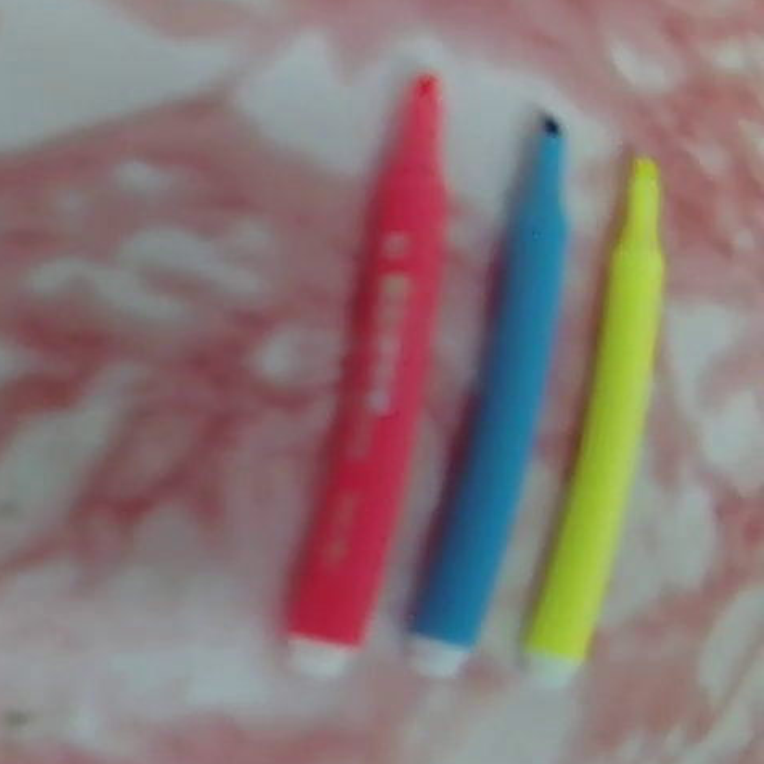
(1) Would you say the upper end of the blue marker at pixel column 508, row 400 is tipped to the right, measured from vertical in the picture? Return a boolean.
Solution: True
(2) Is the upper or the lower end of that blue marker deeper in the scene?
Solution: Upper
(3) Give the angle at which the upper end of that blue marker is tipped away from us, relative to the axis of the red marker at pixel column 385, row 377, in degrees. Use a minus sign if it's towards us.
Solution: 4
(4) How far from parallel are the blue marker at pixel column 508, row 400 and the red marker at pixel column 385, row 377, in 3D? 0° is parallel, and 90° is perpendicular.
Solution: 6 degrees
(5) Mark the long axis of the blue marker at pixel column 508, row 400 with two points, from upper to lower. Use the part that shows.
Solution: column 549, row 117 and column 427, row 674
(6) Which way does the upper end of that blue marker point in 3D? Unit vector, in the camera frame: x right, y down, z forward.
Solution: [0.24, -0.93, 0.28]
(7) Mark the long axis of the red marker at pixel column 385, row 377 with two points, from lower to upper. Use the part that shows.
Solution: column 309, row 672 and column 419, row 74
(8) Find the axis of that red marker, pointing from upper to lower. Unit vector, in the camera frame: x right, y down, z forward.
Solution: [-0.17, 0.96, -0.22]
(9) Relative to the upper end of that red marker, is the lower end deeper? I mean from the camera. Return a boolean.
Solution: False
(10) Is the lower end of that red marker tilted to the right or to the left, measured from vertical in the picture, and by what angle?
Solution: Left by 10 degrees
